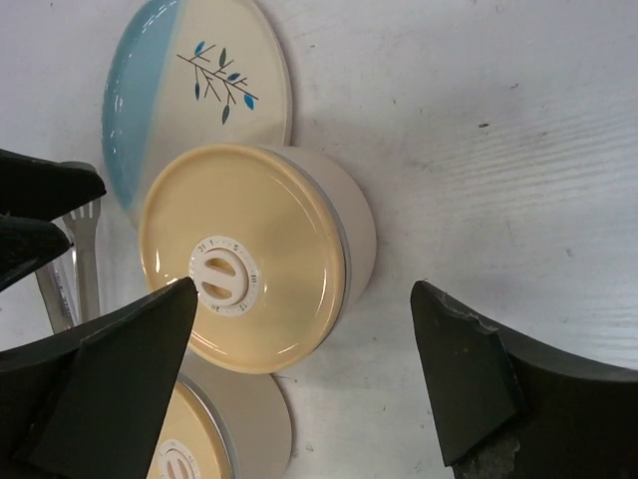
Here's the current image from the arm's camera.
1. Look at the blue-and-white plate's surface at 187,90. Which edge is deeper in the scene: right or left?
The left edge.
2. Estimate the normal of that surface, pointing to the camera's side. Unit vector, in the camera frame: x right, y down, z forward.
(-0.53, 0.09, -0.84)
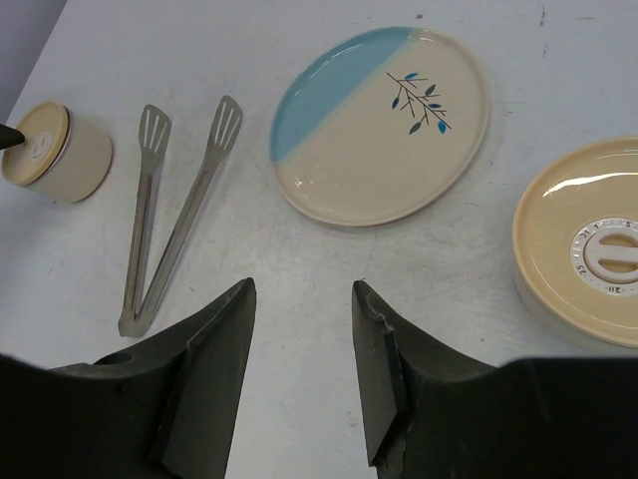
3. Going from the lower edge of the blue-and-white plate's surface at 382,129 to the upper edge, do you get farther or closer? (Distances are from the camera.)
Farther.
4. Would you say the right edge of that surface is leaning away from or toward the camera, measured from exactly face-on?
Toward the camera.
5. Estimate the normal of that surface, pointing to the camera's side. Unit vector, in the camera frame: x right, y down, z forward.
(-0.40, -0.30, -0.86)
